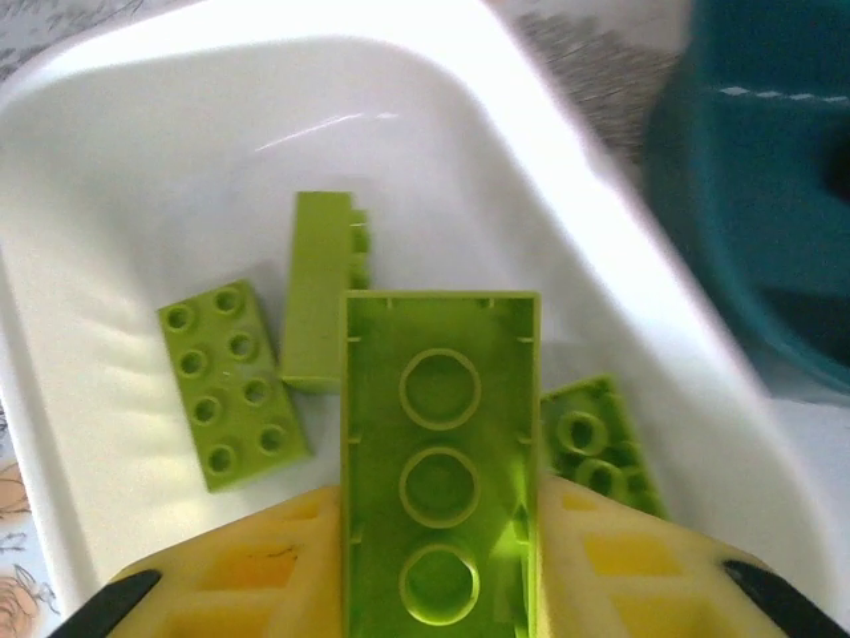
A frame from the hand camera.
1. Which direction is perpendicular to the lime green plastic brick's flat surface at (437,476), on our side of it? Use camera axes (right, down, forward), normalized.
(-0.01, -0.10, -0.99)
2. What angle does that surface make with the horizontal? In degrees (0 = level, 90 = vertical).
10 degrees
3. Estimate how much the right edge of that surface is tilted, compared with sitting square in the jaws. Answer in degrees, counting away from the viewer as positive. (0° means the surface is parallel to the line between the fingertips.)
1
